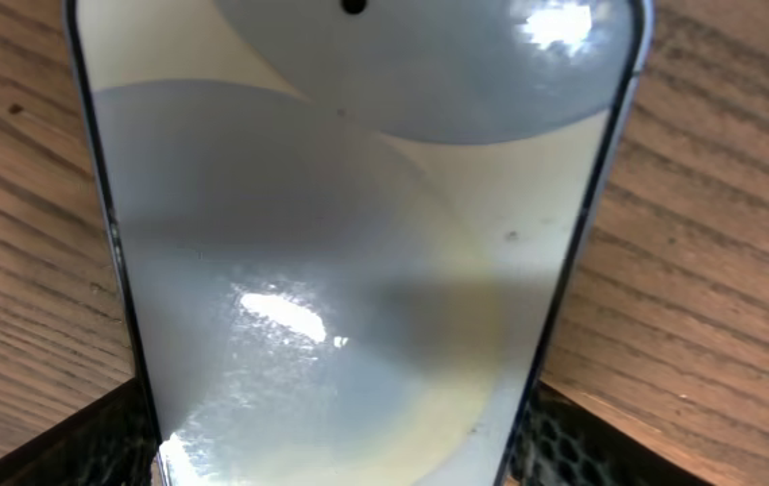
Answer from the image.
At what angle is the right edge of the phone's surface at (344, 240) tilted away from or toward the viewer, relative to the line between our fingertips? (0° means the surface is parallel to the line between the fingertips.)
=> Toward by 1°
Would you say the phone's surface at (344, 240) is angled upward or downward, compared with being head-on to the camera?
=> Down
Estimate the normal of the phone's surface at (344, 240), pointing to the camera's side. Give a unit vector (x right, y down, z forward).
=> x=0.08, y=0.44, z=-0.90
